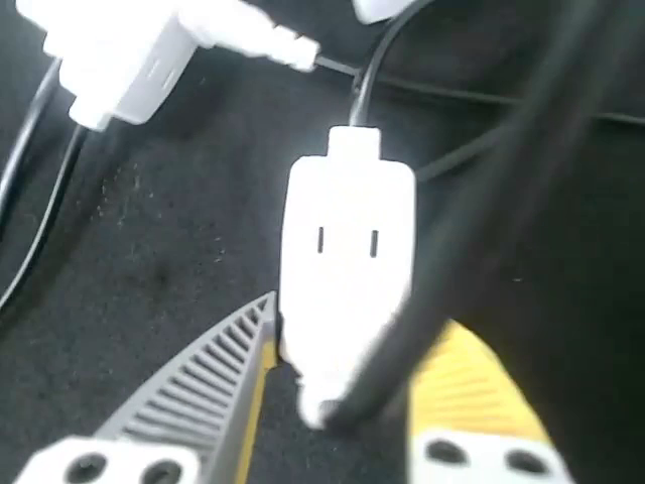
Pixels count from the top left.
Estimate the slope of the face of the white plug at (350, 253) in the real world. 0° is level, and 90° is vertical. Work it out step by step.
Normal (right, down, forward): x=-0.11, y=-0.10, z=-0.99
Up: x=-0.05, y=0.05, z=-1.00
Result: 9 degrees
